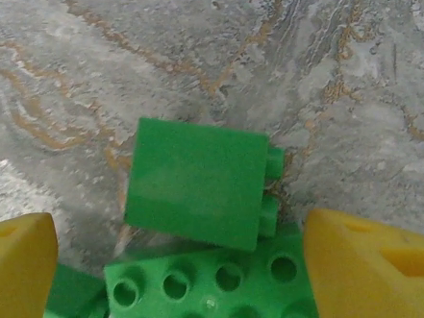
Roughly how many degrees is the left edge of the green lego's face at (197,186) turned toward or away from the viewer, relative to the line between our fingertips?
Away by 13 degrees
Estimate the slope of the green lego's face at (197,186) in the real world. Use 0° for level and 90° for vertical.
2 degrees
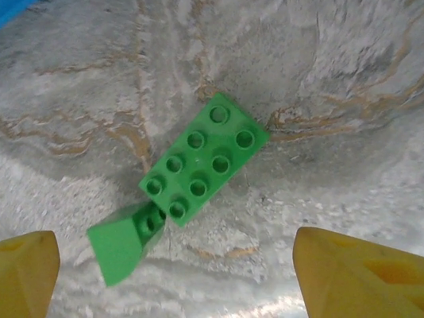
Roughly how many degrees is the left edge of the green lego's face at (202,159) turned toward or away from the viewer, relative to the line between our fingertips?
Away by 16 degrees
